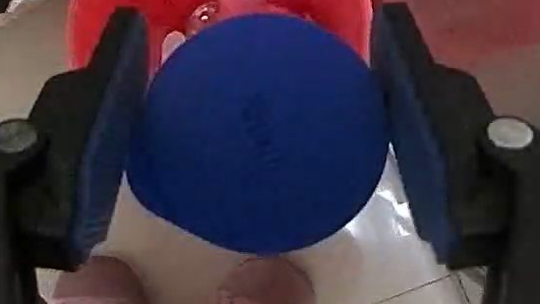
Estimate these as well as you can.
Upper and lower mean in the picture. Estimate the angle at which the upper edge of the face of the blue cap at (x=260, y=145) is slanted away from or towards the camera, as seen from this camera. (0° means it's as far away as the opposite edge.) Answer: 0 deg
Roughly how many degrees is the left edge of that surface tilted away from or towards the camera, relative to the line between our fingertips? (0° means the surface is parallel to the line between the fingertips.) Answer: Towards the camera by 2 deg
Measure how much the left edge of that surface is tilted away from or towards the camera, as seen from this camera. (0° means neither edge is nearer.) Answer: Towards the camera by 2 deg
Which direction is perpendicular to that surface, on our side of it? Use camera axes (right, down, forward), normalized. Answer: [0.05, 0.00, -1.00]
